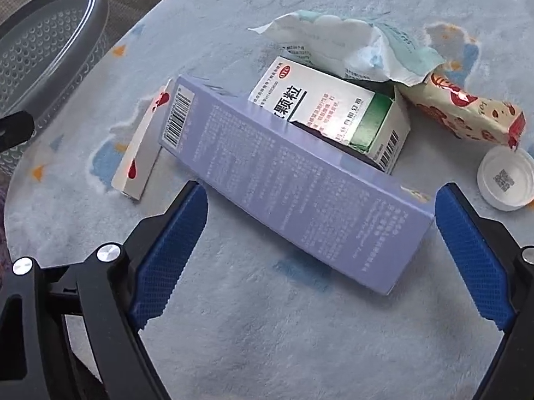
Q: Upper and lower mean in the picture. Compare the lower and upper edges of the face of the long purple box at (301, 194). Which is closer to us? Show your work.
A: Normal (right, down, forward): (-0.51, 0.19, -0.84)
Result: the upper edge
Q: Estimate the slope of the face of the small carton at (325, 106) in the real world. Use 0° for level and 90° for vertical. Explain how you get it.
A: Normal (right, down, forward): (-0.28, -0.22, -0.93)
Up: (-0.19, -0.34, -0.92)
Result: 8 degrees
